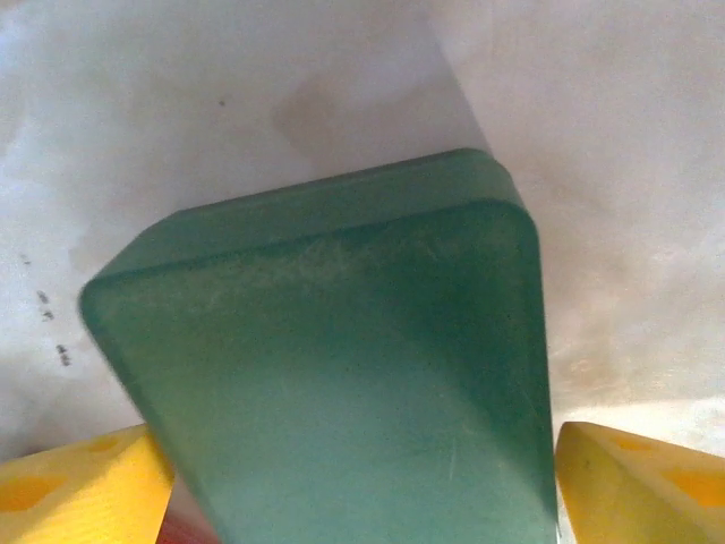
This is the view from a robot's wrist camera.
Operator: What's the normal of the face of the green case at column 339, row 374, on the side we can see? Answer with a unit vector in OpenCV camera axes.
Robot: (-0.05, 0.44, -0.90)
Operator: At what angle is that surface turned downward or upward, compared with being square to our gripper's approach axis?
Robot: Down by 1°
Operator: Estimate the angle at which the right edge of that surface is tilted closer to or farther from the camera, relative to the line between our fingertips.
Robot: Closer by 3°
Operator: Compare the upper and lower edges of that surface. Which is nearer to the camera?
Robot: Upper
